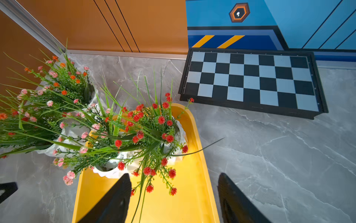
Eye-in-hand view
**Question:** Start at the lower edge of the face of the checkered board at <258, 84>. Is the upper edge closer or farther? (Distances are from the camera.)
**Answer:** farther

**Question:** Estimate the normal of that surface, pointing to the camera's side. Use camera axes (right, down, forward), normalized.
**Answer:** (-0.14, -0.41, -0.90)

